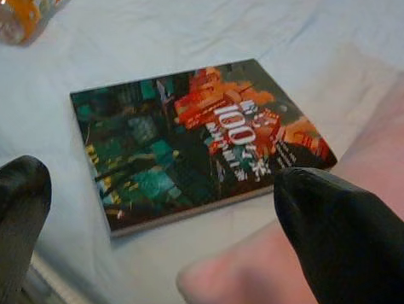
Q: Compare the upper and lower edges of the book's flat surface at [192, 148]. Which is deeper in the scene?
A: upper
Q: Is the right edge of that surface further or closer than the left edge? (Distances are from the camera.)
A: further
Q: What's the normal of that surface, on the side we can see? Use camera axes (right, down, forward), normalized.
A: (0.19, -0.58, -0.79)
